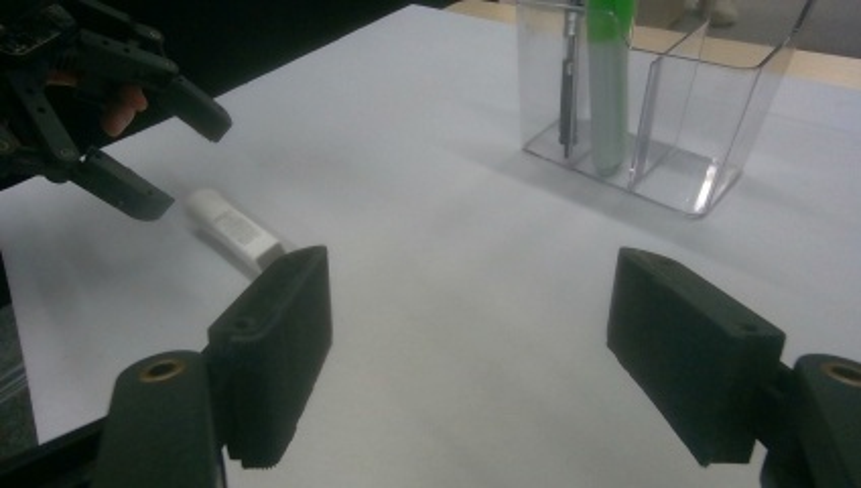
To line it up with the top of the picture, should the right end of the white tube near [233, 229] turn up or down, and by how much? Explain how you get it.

Ends: right [274, 262]; left [189, 194]
Result: turn it up by 39 degrees

